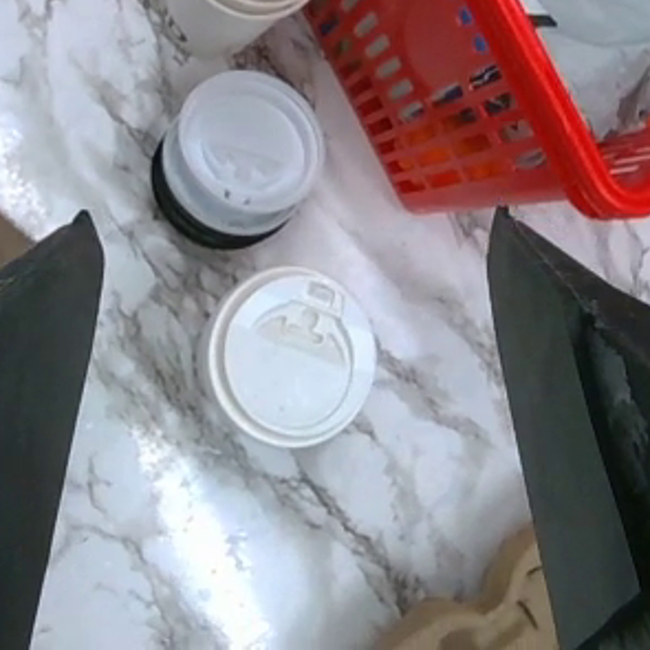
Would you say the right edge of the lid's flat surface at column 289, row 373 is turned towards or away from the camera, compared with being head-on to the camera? away
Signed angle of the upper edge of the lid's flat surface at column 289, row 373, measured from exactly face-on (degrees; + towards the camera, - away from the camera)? -1
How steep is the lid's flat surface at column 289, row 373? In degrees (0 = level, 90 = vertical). 1 degree
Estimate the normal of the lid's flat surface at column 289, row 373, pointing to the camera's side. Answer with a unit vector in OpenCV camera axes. x=0.34, y=-0.07, z=-0.94
